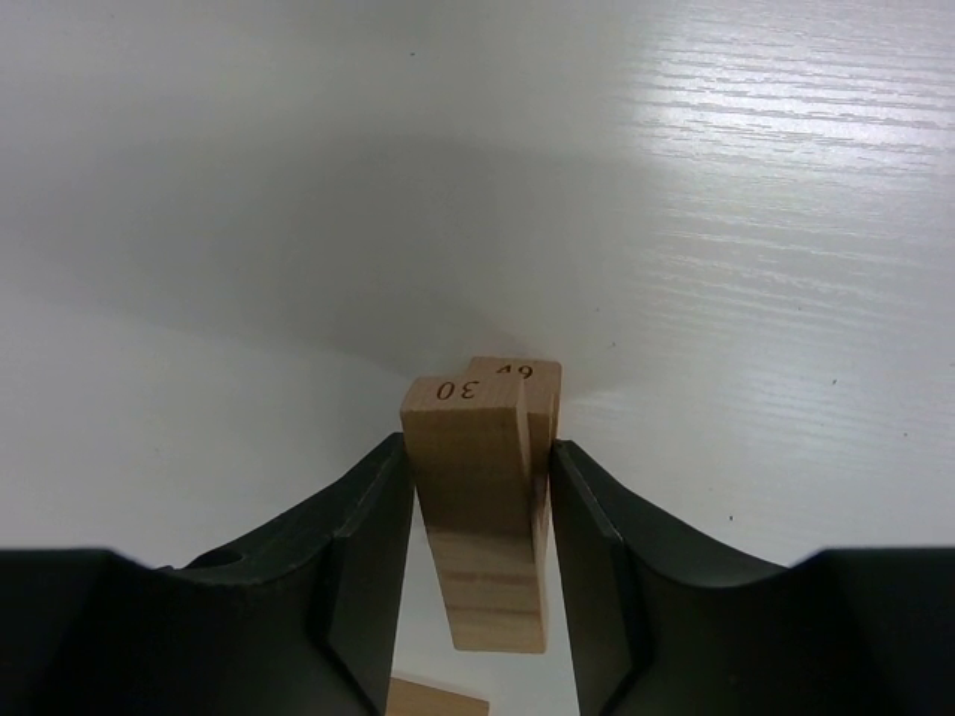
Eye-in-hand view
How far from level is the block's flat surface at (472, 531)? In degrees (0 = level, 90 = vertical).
3°
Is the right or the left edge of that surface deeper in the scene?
left
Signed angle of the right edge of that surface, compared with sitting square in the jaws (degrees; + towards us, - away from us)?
6
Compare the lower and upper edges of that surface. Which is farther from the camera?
lower
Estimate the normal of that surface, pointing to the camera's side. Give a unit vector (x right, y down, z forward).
(-0.11, 0.47, -0.87)
